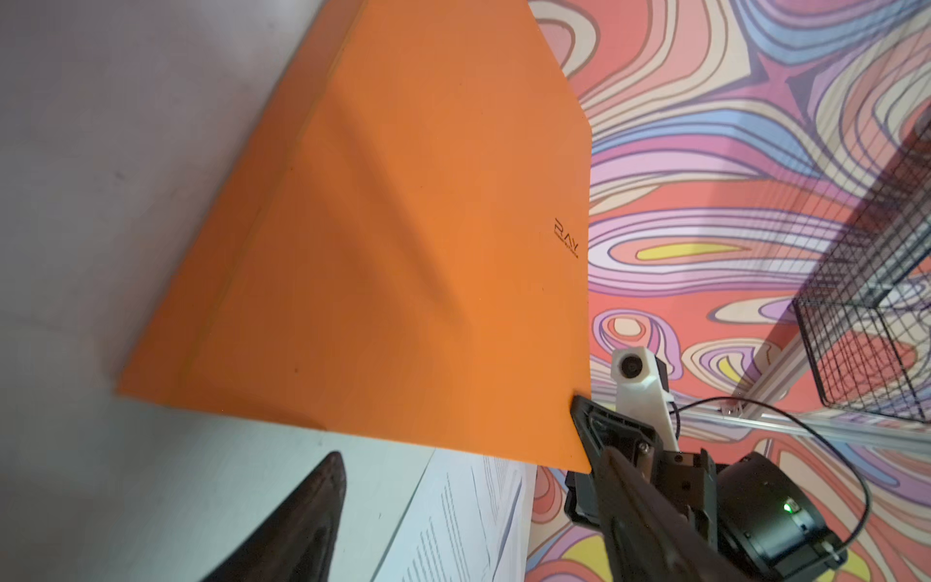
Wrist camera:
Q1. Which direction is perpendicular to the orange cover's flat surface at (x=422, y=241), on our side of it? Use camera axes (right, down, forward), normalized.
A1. [0.74, -0.09, -0.66]

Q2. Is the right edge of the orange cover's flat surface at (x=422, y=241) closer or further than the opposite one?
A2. Further

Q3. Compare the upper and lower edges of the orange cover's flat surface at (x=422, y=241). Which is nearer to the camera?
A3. The lower edge

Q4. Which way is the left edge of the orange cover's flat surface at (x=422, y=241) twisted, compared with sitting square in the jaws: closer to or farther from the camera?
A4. Closer to the camera

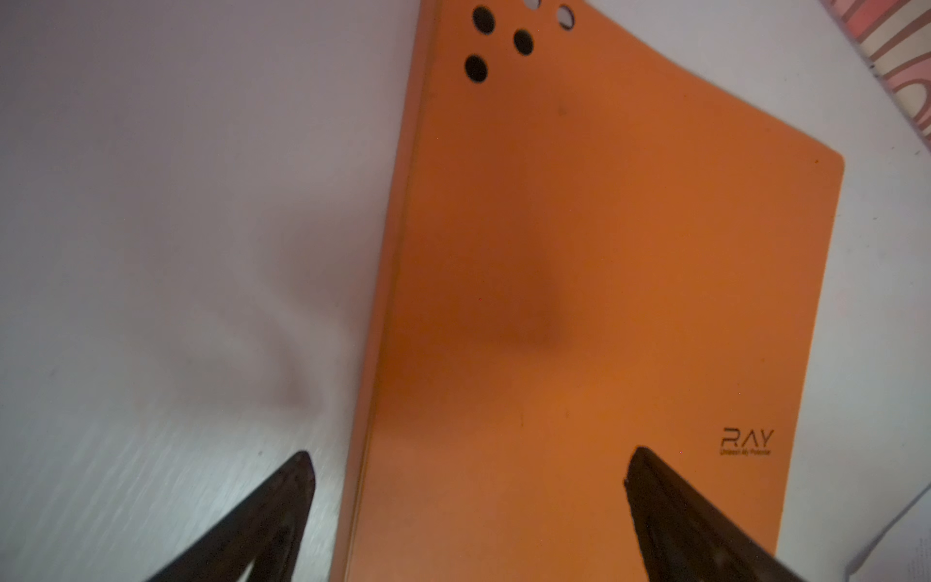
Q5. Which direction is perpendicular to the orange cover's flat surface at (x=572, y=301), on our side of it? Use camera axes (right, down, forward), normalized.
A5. [0.29, 0.09, -0.95]

